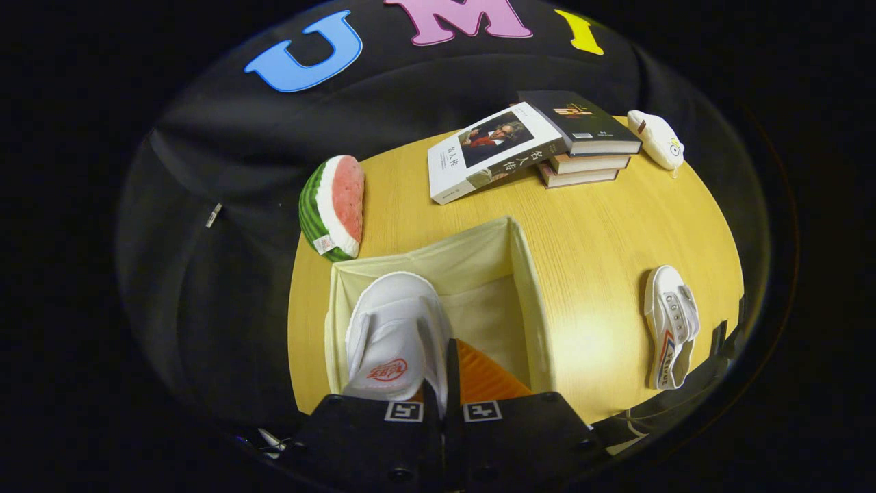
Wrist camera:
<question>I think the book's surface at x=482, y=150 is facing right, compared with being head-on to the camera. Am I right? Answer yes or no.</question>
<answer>No.</answer>
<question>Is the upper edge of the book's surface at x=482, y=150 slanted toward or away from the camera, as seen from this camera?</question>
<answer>Away.</answer>
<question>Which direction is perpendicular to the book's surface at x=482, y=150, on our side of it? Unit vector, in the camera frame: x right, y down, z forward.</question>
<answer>[-0.62, -0.31, -0.72]</answer>
